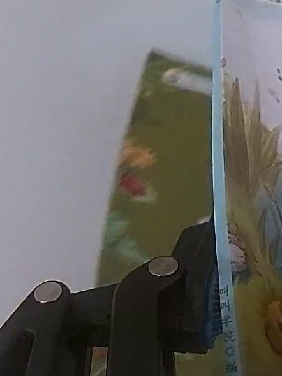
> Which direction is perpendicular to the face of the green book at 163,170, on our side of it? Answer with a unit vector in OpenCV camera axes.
(0.08, -0.41, -0.91)
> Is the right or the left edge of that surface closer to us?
Left
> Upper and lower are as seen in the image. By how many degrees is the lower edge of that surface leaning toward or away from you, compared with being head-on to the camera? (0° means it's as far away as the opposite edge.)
Toward by 27°
